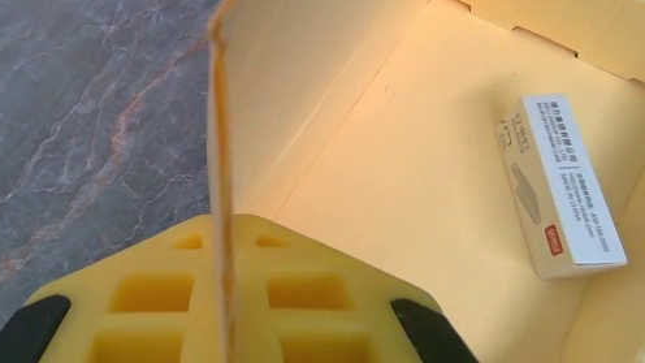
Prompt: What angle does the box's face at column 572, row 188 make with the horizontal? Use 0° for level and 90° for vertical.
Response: 3°.

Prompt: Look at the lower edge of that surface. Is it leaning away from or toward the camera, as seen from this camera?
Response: Toward.

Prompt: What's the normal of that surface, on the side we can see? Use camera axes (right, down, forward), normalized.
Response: x=-0.01, y=-0.29, z=-0.96

